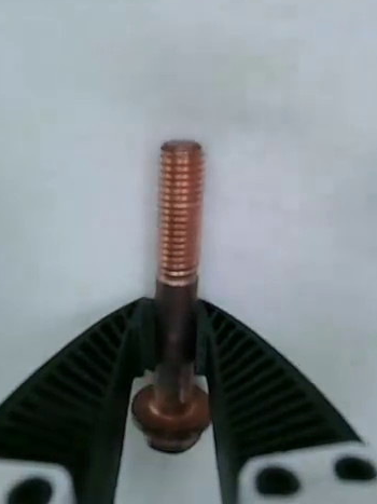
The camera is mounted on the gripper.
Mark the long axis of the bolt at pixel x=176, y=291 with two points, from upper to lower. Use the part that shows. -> x=182, y=140 and x=170, y=452
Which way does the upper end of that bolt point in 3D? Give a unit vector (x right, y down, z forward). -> [0.04, -0.94, -0.34]
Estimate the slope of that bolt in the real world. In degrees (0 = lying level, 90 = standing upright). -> 3 degrees
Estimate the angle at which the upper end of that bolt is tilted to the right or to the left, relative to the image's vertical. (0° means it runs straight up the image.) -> 2 degrees right
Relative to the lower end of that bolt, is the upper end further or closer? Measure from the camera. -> closer
